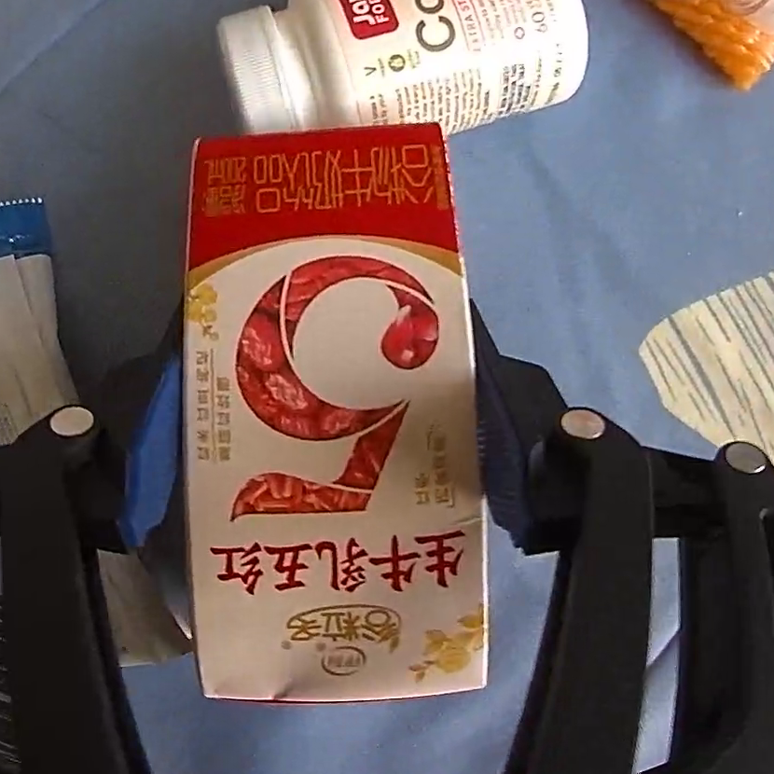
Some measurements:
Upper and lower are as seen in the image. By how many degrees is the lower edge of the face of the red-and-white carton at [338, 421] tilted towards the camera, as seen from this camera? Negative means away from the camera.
1
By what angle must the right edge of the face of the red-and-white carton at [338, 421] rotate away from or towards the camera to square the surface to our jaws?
turn it away from the camera by 2°
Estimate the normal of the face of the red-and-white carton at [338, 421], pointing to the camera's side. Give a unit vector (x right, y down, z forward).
[0.07, -0.08, -0.99]
